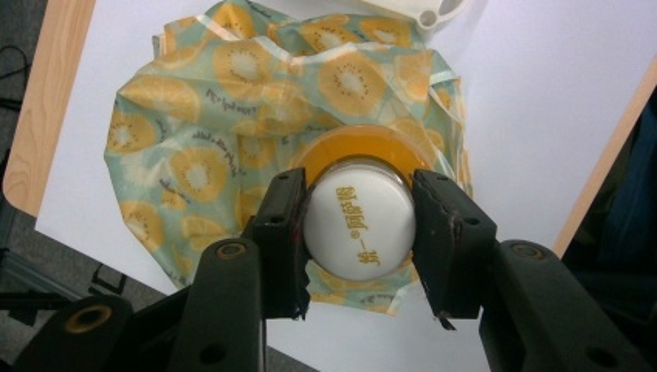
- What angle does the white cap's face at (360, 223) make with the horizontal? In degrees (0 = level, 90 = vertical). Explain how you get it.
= Normal (right, down, forward): (-0.07, 0.18, -0.98)
Up: (-0.16, 0.08, -0.98)
Result: 8 deg
